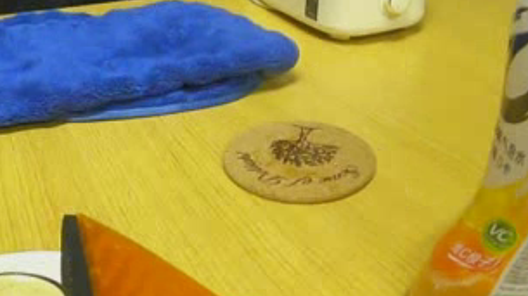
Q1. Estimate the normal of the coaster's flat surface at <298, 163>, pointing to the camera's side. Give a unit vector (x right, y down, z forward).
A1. (0.03, -0.83, -0.56)

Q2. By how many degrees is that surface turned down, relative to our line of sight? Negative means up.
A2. -54

